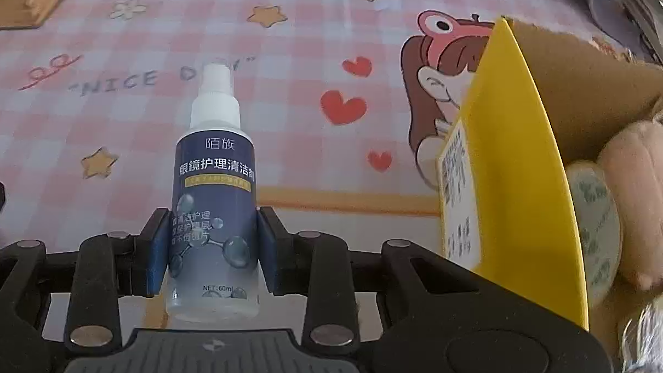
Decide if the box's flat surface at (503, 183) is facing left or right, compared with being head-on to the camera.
Left

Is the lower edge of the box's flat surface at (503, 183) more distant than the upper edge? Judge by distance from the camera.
Nope

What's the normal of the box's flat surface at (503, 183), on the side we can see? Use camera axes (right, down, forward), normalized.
x=-0.99, y=-0.12, z=-0.09

